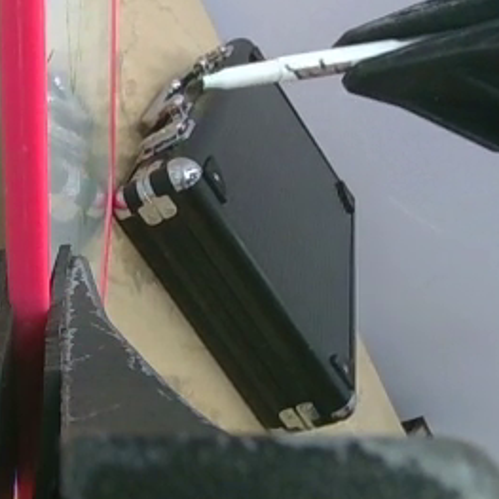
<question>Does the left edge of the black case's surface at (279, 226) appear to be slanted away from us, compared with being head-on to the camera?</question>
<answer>nope</answer>
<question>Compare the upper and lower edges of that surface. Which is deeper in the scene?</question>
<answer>the upper edge</answer>
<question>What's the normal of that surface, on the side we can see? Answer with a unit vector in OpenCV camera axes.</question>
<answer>x=0.85, y=-0.38, z=-0.36</answer>
